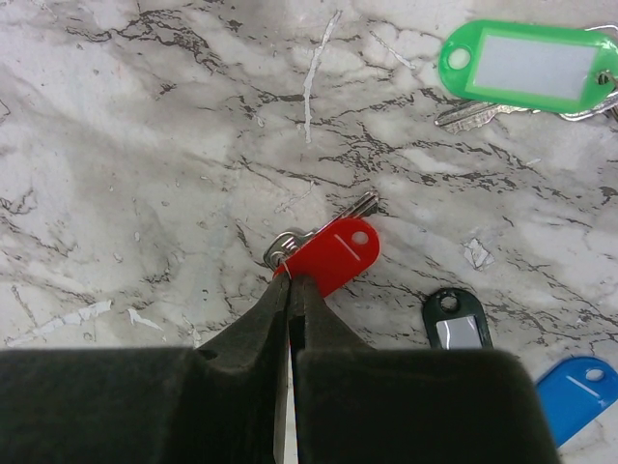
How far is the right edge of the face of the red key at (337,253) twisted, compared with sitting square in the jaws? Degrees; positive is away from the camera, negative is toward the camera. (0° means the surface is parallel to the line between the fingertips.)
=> -10
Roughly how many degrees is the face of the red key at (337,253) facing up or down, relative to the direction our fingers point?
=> 37° up
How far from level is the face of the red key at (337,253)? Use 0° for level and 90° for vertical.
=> 8°
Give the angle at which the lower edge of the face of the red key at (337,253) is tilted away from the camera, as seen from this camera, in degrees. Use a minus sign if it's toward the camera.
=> 16
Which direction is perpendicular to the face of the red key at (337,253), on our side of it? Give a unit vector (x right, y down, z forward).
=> [-0.16, 0.23, -0.96]
